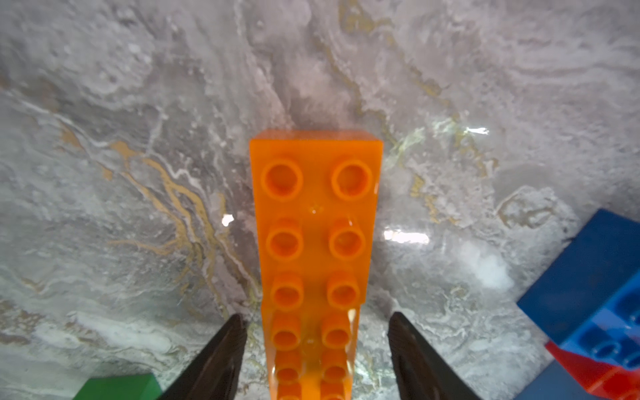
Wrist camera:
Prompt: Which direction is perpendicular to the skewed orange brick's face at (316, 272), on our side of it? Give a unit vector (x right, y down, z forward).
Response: (0.03, 0.38, -0.92)

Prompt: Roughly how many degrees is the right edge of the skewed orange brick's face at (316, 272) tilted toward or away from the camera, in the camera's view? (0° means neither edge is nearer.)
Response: away by 1 degree

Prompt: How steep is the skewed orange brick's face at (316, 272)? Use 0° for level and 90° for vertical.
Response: 1 degree

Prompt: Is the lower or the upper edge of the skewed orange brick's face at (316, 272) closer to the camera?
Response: upper

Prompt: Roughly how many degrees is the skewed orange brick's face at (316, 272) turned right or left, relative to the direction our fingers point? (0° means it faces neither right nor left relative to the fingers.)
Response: right by 1 degree

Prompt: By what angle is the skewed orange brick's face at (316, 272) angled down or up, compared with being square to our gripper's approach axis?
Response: up by 5 degrees

